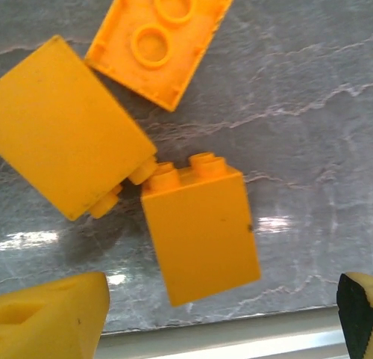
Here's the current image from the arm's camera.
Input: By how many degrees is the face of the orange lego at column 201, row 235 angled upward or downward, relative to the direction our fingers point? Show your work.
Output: Normal (right, down, forward): (0.12, 0.18, -0.98)
Fingers: (0.10, -0.43, 0.90)
Result: Up by 15°.
